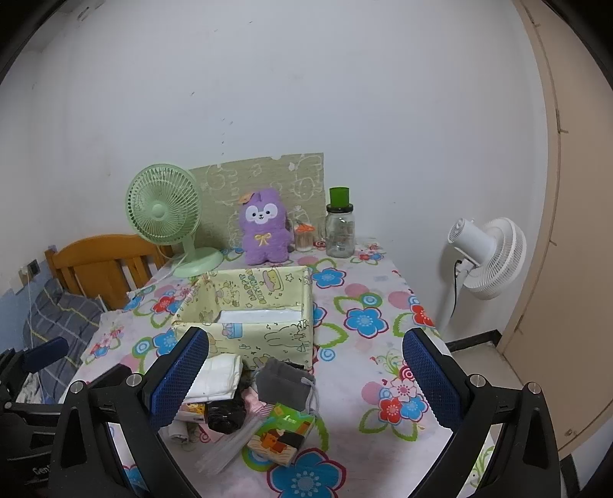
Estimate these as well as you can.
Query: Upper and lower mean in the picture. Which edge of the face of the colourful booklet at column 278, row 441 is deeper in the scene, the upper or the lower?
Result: upper
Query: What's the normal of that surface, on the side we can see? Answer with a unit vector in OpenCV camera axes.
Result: (-0.03, -0.92, -0.39)
